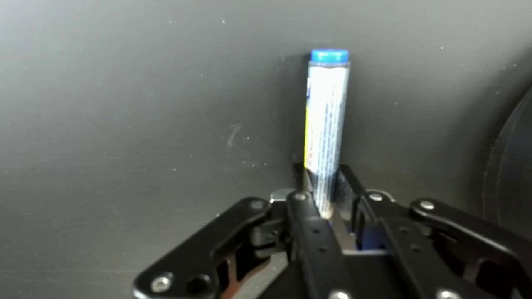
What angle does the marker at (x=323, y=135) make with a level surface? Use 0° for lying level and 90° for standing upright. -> 2 degrees
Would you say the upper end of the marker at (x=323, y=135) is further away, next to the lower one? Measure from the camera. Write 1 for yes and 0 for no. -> 0
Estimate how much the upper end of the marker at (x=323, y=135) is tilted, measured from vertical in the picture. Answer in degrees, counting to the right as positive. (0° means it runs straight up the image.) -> 3
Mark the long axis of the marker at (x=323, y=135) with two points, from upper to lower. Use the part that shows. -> (x=328, y=48) and (x=318, y=218)
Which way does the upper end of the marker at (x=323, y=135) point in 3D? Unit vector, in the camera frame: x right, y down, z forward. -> [-0.02, -0.92, -0.39]
